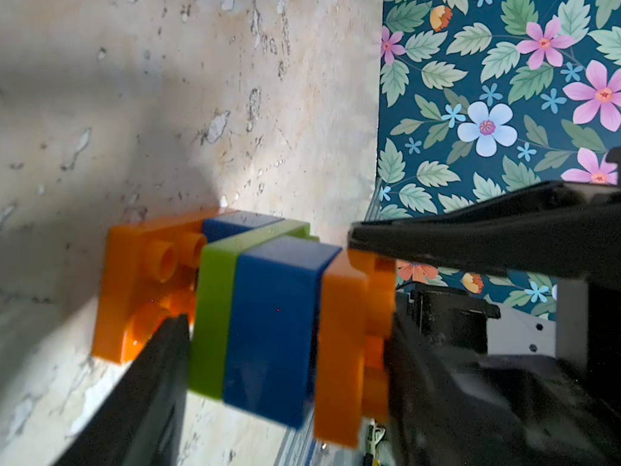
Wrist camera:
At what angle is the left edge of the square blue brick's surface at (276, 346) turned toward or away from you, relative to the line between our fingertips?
away from me by 11 degrees
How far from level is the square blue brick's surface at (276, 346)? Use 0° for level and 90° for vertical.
82 degrees
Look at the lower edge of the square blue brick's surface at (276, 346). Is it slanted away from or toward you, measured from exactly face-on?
away from me
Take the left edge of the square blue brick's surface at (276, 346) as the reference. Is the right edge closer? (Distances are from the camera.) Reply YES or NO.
YES
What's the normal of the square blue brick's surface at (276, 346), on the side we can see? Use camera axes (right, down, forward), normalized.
[-0.15, 0.20, -0.97]
